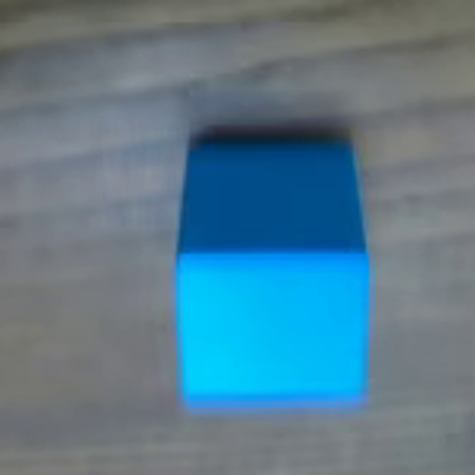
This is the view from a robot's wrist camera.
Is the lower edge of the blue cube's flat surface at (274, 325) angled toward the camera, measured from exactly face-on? no
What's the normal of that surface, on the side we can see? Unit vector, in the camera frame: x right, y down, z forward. [-0.02, 0.61, -0.79]
